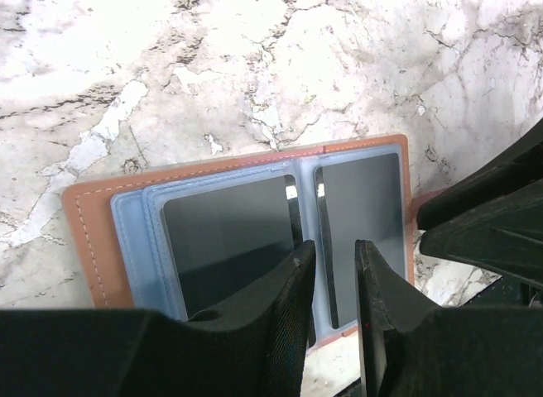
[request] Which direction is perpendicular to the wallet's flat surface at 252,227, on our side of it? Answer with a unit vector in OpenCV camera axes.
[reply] [0.45, 0.13, -0.88]
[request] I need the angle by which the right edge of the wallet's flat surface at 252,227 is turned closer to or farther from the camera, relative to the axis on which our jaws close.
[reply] 39° farther from the camera
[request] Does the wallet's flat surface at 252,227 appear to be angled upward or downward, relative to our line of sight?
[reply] Downward
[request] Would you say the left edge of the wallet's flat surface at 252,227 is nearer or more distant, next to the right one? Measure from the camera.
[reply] Nearer
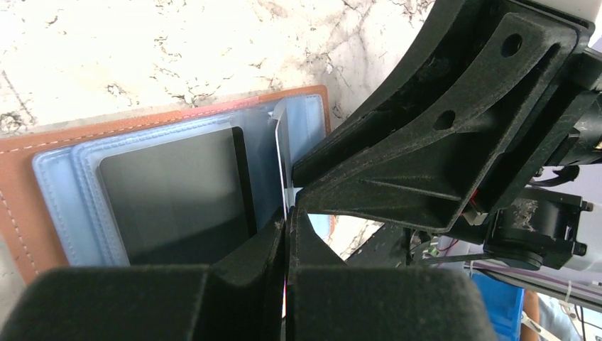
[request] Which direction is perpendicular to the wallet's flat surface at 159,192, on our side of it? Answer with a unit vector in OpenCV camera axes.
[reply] [0.77, 0.15, -0.62]
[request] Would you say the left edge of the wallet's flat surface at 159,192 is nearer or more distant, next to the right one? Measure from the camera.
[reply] Nearer
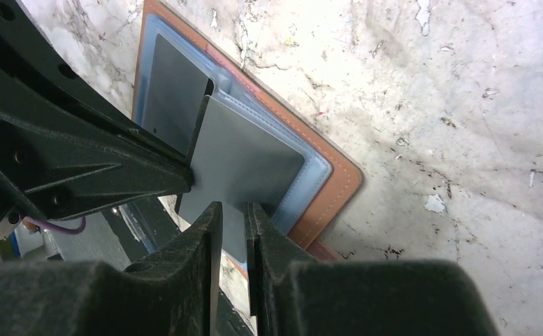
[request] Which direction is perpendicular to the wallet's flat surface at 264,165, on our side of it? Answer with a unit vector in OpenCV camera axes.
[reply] [-0.48, 0.29, -0.83]
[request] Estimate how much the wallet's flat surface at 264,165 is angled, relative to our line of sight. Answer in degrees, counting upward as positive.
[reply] -19
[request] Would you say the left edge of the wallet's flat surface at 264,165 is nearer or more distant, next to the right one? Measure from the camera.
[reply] More distant
